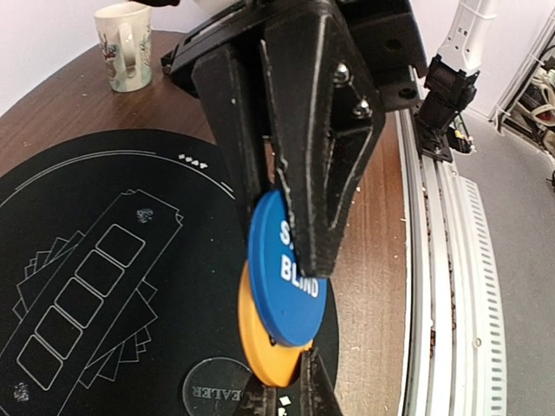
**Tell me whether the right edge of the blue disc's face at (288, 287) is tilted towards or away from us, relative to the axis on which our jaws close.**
away from us

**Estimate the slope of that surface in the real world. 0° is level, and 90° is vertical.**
53 degrees

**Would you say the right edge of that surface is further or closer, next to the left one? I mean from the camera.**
further

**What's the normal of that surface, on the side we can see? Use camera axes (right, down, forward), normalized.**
[0.85, -0.13, -0.51]

